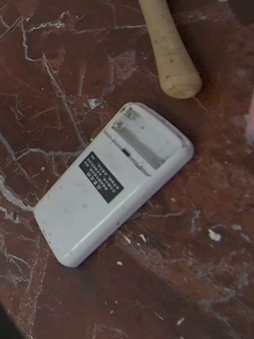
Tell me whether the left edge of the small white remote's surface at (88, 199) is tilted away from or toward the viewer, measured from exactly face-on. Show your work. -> Normal (right, down, forward): (-0.52, -0.20, -0.83)
Result: away
